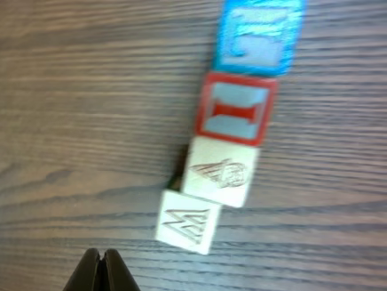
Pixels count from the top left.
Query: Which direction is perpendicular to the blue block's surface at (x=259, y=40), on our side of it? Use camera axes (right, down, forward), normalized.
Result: (-0.11, 0.21, -0.97)
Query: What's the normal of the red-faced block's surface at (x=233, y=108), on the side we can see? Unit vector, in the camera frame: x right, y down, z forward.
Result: (-0.10, 0.19, -0.98)
